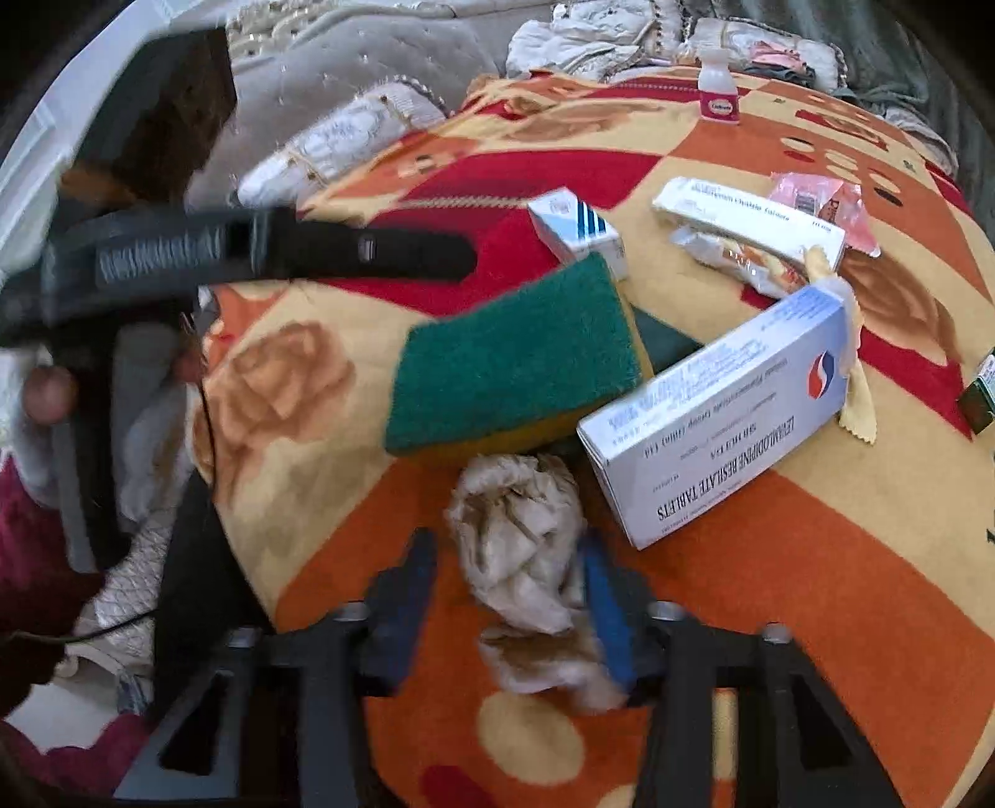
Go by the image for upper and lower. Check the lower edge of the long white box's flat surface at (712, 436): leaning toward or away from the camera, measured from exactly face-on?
Away from the camera
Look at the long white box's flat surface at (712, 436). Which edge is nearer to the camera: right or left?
The left edge
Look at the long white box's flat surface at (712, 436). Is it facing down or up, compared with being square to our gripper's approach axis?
Down
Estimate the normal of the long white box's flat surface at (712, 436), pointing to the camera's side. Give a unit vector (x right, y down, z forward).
x=0.19, y=0.38, z=-0.91
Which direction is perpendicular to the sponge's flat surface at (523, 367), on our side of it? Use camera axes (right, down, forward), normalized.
x=-0.53, y=-0.45, z=-0.72
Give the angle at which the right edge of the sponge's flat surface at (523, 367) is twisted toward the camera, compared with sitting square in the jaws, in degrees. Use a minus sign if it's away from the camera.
32
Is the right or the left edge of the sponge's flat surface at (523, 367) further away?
The left edge
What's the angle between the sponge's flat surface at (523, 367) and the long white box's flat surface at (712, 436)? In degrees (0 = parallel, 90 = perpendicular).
68°
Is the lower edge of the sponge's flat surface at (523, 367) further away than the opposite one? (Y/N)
N
